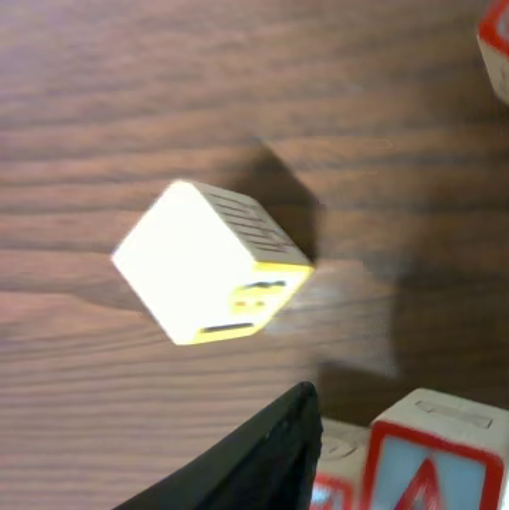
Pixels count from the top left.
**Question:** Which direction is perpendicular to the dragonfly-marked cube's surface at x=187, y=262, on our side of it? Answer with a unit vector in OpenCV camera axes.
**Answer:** (-0.59, -0.08, -0.80)

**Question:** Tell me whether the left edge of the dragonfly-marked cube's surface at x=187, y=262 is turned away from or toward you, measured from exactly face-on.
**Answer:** away from me

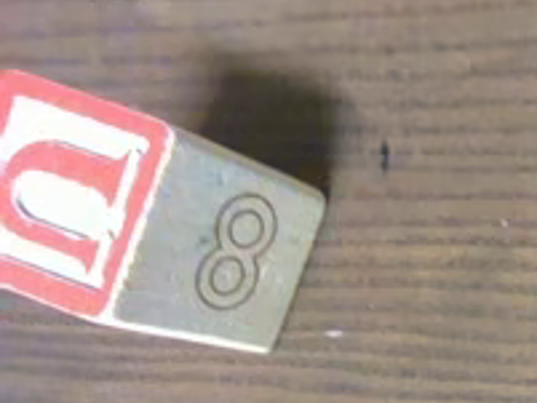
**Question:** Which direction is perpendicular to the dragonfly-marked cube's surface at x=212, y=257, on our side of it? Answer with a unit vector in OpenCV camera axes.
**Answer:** (0.68, 0.24, -0.70)

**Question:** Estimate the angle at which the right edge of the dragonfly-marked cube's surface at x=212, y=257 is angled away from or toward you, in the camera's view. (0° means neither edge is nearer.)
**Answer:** away from me by 42 deg

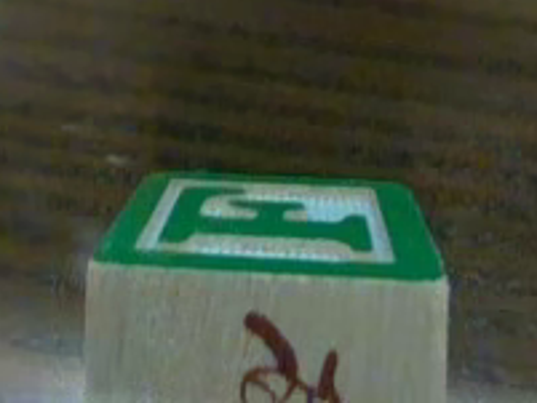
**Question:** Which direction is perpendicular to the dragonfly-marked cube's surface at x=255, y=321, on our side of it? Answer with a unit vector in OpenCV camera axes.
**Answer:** (-0.04, 0.28, -0.96)

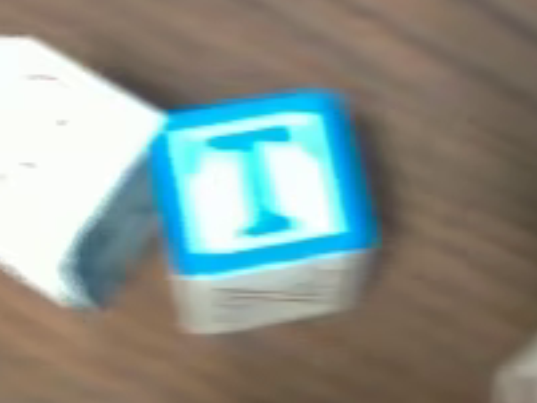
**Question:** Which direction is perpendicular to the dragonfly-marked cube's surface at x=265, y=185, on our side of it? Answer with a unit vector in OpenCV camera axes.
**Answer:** (0.02, -0.43, -0.90)

